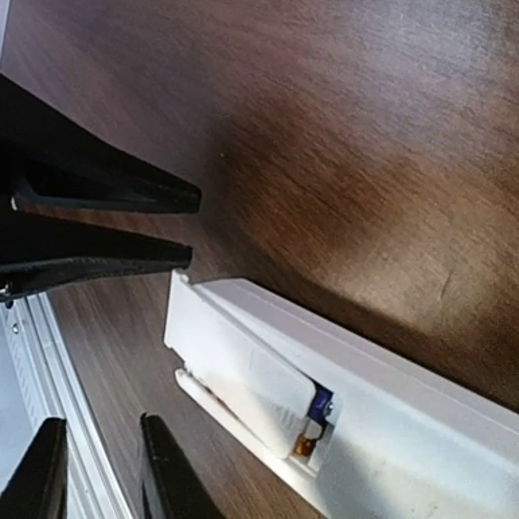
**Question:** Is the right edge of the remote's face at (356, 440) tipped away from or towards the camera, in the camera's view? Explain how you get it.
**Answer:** Normal (right, down, forward): (-0.70, 0.04, -0.71)
Result: Towards the camera

